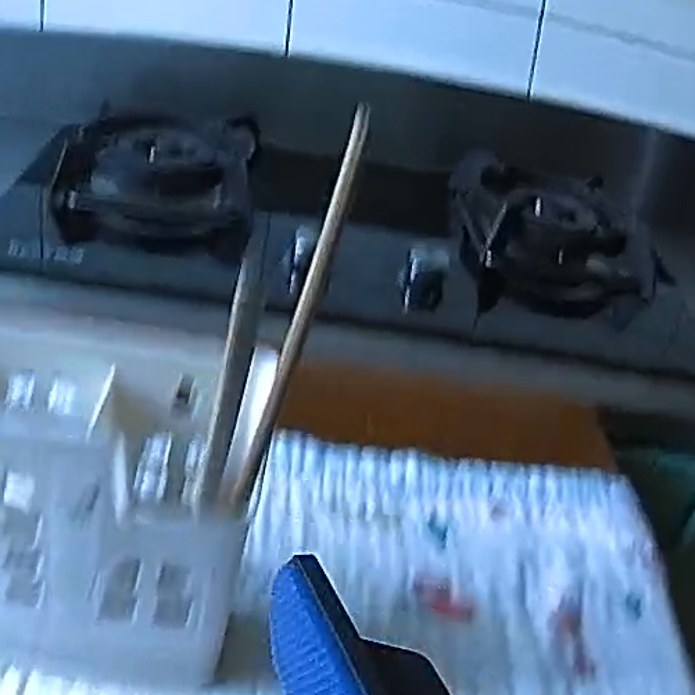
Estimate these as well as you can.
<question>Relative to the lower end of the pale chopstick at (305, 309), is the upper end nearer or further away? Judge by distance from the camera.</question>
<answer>Nearer</answer>
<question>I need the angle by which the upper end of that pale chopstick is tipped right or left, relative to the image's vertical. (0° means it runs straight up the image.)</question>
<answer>Right by 18 degrees</answer>
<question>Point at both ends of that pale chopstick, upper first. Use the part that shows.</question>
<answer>(368, 105) and (233, 510)</answer>
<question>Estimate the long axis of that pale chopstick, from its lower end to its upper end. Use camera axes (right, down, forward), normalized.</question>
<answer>[0.33, -0.91, -0.26]</answer>
